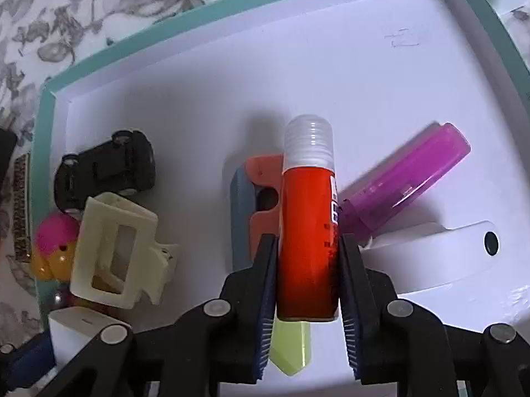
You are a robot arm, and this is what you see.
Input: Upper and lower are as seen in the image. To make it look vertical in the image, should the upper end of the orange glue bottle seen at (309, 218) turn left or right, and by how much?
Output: 0 deg.
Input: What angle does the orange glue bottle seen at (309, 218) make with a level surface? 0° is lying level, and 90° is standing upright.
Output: 9 deg.
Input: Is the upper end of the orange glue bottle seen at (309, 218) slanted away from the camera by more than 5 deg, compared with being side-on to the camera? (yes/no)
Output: Yes.
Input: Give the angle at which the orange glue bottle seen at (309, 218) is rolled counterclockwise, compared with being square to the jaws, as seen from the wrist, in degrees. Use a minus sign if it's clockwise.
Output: -1
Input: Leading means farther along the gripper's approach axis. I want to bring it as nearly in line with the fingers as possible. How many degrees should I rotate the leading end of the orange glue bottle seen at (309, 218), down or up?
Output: Turn it 49 deg down.
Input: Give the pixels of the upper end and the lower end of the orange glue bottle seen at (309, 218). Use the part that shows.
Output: (309, 114) and (308, 321)
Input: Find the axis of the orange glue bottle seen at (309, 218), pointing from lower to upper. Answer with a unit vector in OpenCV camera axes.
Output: (0.05, -0.95, 0.32)
